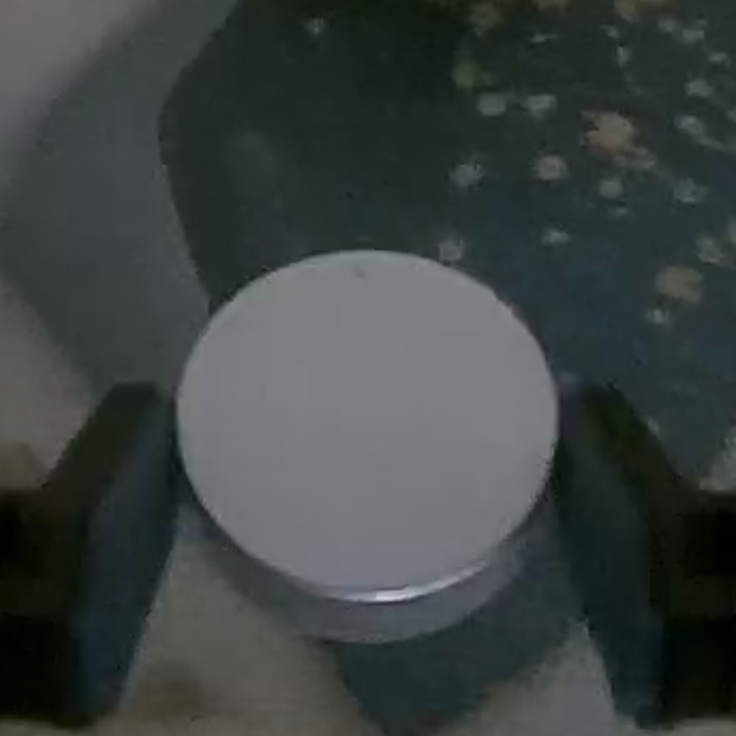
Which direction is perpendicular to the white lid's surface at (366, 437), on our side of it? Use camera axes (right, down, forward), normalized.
x=0.01, y=-0.49, z=-0.87
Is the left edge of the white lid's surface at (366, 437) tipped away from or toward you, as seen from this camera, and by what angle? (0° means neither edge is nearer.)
toward me by 1°
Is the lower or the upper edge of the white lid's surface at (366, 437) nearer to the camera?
the lower edge
